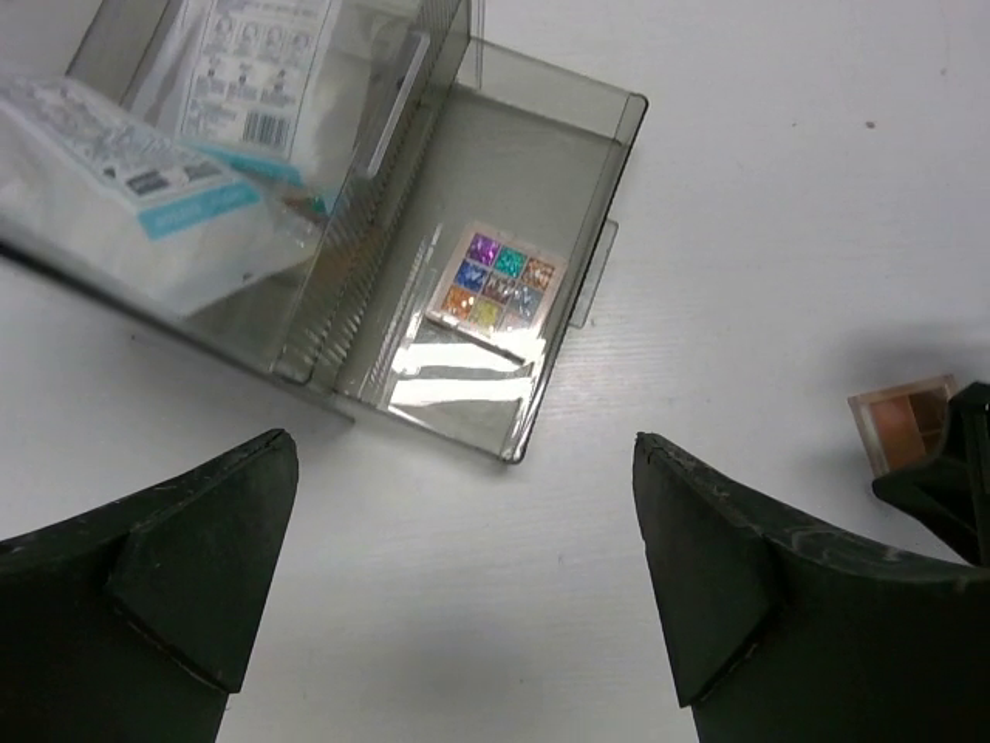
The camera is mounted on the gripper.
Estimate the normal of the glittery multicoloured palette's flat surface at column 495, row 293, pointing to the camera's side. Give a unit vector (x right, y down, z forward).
x=0.08, y=-0.14, z=-0.99

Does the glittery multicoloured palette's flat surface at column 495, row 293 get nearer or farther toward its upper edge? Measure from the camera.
Farther

